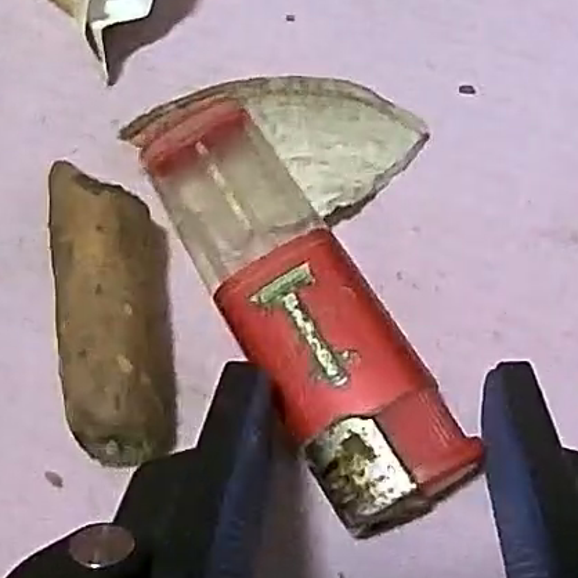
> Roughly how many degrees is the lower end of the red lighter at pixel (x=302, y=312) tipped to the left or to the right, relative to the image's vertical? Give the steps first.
Ends: lower (x=432, y=503); upper (x=178, y=118)
Result: right by 33°
